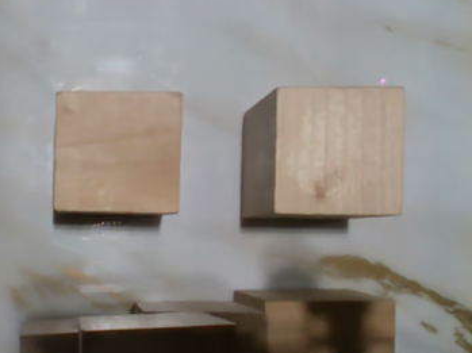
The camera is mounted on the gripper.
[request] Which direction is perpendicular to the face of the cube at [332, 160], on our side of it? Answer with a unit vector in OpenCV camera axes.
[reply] x=0.23, y=-0.10, z=-0.97
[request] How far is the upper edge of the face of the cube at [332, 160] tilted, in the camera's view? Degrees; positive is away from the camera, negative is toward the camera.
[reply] 7
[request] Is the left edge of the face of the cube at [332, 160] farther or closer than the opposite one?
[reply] Closer.
